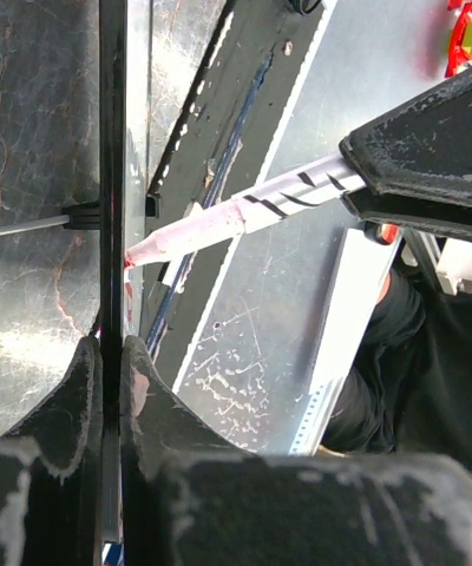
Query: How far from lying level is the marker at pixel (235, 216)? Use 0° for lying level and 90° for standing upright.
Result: 45°
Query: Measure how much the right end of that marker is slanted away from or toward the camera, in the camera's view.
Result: toward the camera by 1°
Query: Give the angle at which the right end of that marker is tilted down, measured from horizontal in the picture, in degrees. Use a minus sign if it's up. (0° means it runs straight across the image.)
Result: -22
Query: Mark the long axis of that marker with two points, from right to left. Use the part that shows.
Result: (359, 167) and (124, 261)
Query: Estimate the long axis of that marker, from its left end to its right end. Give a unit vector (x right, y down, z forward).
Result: (0.93, -0.35, -0.07)
